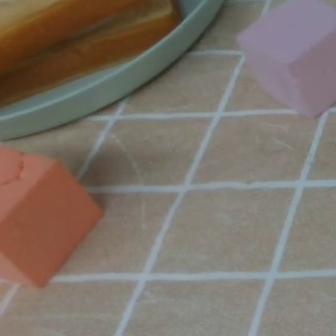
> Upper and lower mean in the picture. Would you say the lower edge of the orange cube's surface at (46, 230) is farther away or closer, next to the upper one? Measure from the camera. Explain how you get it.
Normal (right, down, forward): (0.73, 0.21, -0.65)
Result: farther away
